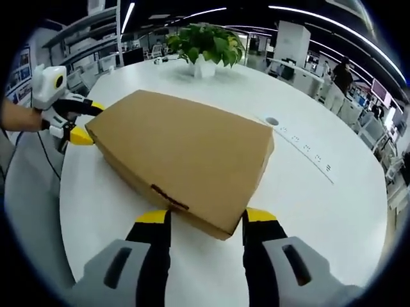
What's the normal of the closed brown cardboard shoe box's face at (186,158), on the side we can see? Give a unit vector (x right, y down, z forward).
(0.01, -0.65, -0.76)
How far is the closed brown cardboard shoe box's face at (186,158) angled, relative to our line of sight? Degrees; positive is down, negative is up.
-39
